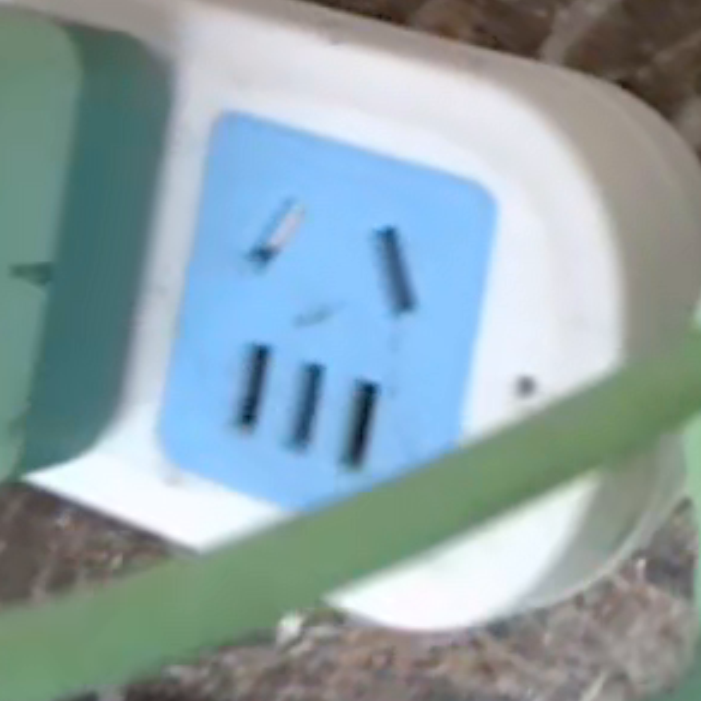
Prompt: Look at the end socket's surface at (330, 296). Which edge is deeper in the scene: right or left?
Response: the left edge

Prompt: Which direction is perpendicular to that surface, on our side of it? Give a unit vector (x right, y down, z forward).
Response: (-0.57, 0.09, -0.82)

